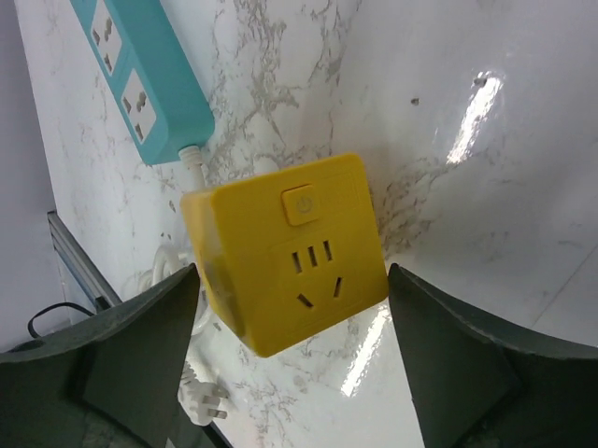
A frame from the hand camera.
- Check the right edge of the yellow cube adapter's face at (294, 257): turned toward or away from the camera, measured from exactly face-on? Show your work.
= Normal (right, down, forward): x=0.36, y=0.07, z=-0.93
Result: Away.
